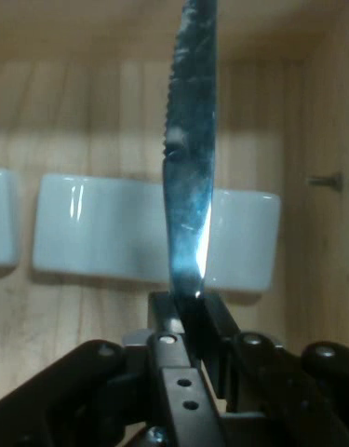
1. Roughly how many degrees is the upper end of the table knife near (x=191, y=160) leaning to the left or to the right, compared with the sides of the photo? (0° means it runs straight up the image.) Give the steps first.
Ends: upper (x=198, y=0); lower (x=184, y=309)
Result: To the right by 3 deg
